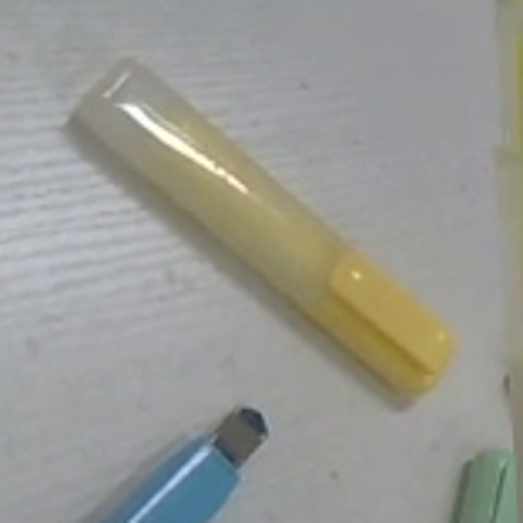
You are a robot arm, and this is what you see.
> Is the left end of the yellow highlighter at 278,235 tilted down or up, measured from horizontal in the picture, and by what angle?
40 degrees up.
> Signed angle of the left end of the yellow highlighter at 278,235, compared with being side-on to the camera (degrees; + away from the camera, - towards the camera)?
-8
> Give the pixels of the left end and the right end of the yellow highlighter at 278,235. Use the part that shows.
95,85 and 443,372
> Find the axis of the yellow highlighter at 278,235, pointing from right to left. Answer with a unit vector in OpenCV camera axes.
[-0.77, -0.63, -0.13]
